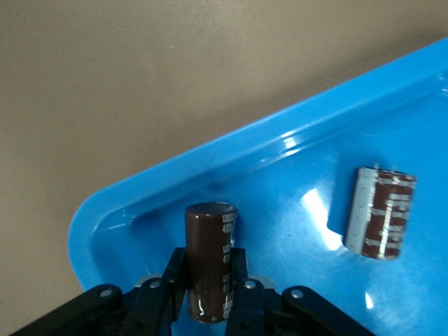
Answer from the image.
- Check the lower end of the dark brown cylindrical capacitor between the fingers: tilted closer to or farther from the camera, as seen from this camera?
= Farther from the camera
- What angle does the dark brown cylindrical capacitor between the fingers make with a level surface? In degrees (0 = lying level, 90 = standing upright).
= 1 degree
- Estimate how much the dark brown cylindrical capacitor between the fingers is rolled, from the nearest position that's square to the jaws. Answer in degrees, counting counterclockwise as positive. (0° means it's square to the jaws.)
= -3
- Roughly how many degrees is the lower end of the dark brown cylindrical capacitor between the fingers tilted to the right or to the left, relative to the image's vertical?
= 1 degree to the left
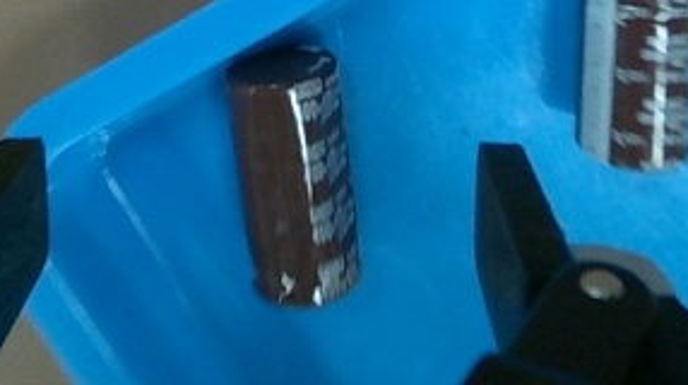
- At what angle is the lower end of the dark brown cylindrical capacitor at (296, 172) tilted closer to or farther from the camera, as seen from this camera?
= 30 degrees farther from the camera
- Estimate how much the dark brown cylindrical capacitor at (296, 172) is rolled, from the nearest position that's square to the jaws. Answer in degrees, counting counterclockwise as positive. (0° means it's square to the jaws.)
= 4
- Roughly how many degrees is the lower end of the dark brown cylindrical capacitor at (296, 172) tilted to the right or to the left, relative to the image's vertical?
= 6 degrees to the right
